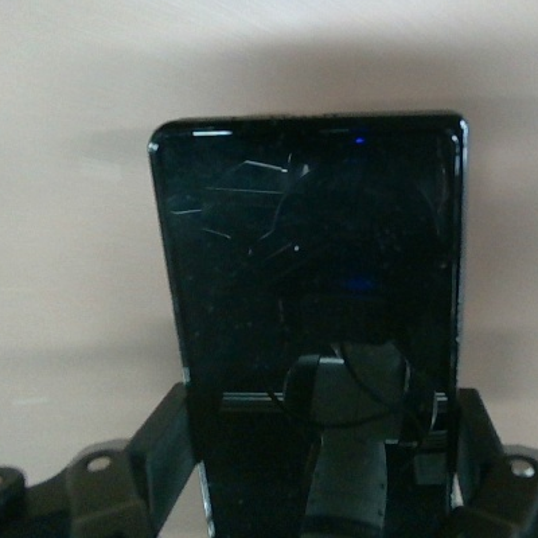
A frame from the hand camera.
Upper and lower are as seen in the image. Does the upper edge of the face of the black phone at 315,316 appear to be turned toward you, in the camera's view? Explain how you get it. Normal (right, down, forward): (-0.24, 0.36, -0.90)
Result: Yes.
